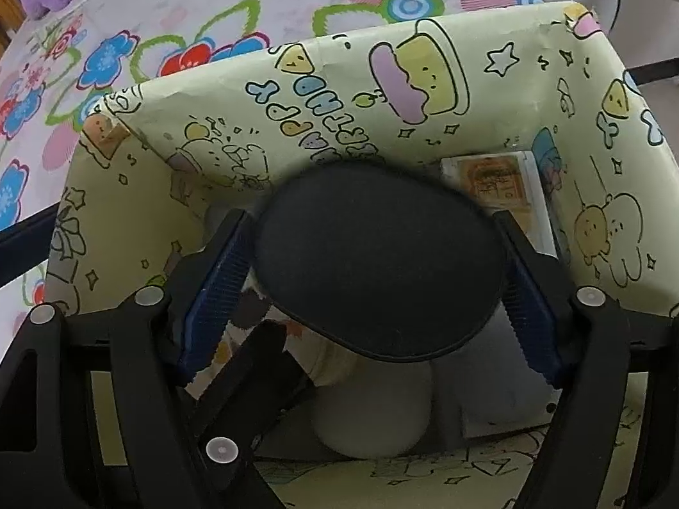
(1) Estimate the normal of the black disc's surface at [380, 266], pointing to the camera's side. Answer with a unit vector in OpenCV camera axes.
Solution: x=-0.22, y=-0.32, z=-0.92
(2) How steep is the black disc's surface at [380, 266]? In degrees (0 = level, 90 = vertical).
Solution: 2°
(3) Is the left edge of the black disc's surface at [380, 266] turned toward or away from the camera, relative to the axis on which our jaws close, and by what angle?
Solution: Away by 9°
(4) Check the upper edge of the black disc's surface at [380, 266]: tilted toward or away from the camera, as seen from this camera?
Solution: Away
